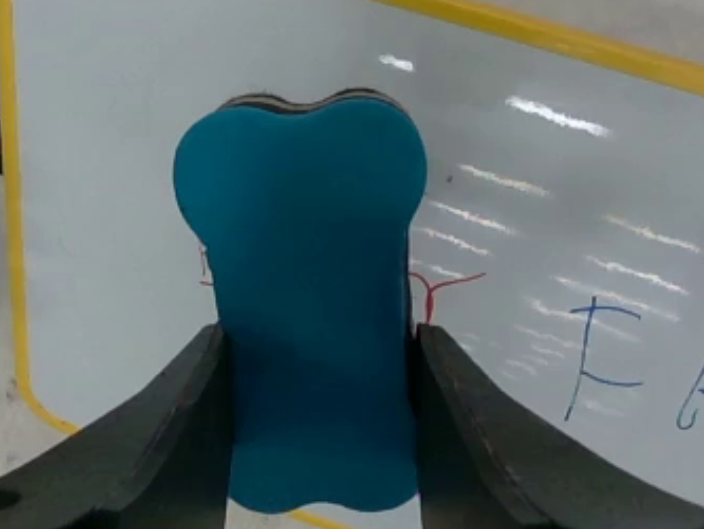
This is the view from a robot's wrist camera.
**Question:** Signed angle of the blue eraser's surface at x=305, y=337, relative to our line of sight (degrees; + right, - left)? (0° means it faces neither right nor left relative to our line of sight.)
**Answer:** -4

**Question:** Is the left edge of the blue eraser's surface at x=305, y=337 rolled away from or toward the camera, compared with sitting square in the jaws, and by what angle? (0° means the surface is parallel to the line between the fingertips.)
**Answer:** 2° away from the camera.

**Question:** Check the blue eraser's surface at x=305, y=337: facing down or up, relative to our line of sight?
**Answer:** Down.

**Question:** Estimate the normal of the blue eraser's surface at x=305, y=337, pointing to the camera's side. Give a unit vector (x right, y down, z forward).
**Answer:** (-0.01, 0.36, -0.93)

